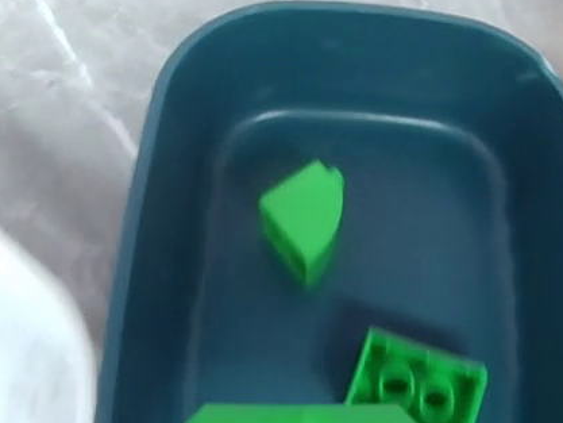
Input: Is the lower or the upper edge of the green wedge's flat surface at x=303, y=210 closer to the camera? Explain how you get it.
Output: Normal (right, down, forward): [-0.02, -0.39, -0.92]
Result: The lower edge.
